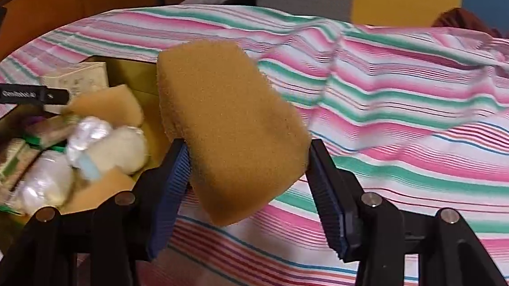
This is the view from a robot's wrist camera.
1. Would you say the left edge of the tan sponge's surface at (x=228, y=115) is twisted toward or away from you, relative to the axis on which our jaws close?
toward
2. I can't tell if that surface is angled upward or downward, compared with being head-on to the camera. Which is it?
up
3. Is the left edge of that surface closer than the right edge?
yep
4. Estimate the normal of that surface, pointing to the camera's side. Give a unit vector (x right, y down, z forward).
x=0.21, y=-0.38, z=-0.90
